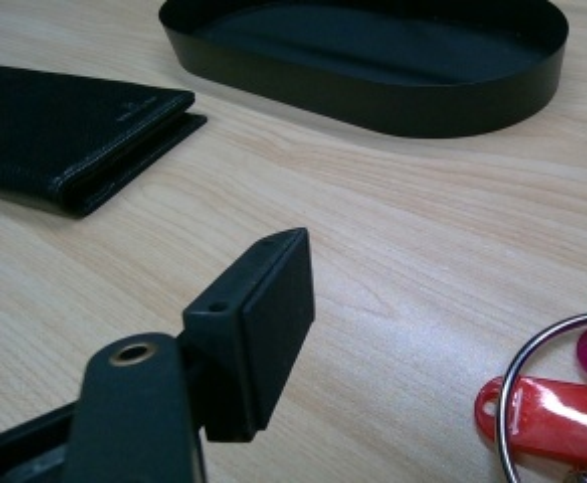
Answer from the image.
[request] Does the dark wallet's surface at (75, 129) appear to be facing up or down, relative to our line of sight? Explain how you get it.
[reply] Normal (right, down, forward): [-0.26, -0.68, -0.68]
Result: up
